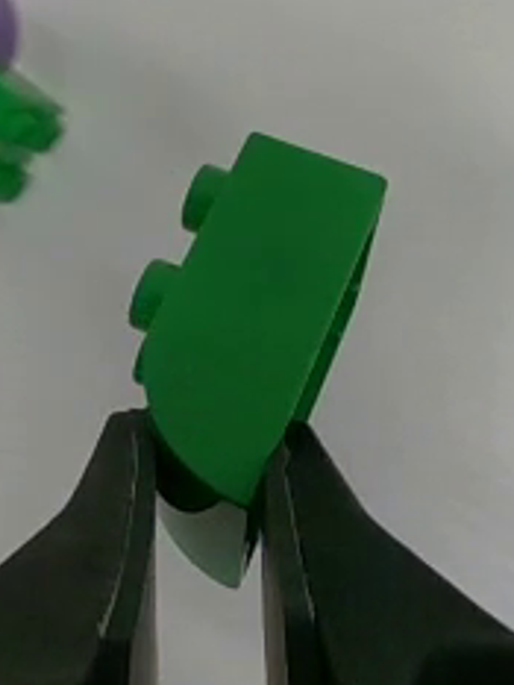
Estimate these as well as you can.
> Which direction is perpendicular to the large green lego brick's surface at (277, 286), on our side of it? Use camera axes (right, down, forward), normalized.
(0.04, -0.40, -0.92)
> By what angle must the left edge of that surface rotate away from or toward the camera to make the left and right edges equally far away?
turn it away from the camera by 3°
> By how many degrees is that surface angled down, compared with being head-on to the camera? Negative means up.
-26
